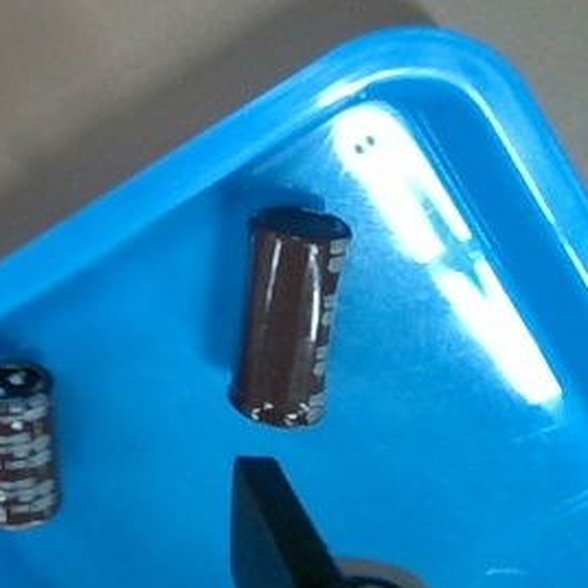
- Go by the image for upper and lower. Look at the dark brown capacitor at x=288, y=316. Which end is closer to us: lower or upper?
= The upper end
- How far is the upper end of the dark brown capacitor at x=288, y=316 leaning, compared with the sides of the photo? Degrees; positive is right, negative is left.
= 8
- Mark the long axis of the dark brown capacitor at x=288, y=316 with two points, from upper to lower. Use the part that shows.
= x=302, y=209 and x=272, y=425
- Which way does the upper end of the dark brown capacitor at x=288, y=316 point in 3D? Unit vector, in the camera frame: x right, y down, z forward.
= (0.14, -0.91, -0.39)
